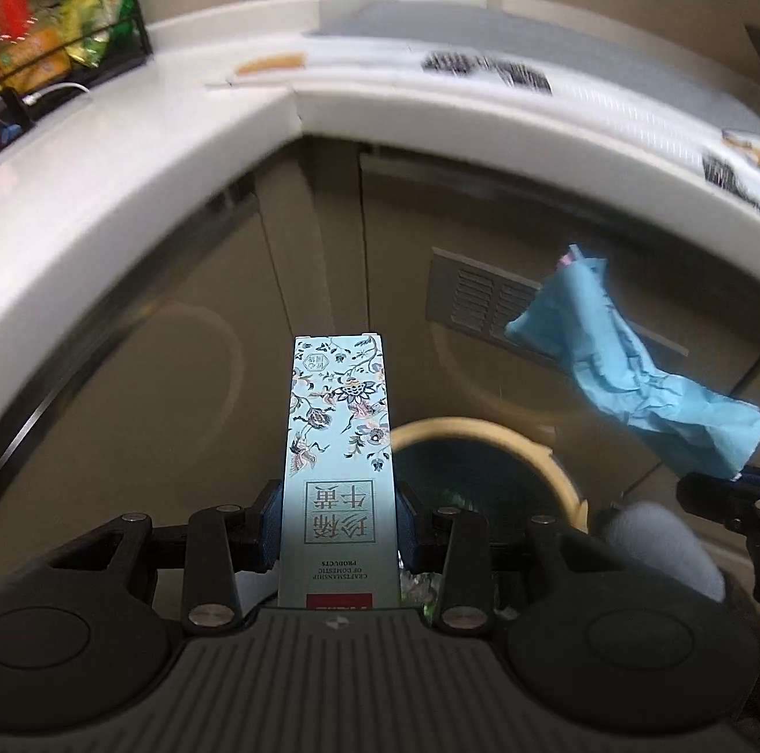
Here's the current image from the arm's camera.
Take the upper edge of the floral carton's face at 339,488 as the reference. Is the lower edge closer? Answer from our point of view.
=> yep
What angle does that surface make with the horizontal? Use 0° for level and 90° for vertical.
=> 8 deg
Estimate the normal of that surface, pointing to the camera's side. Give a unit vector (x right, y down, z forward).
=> [0.04, -0.68, -0.74]
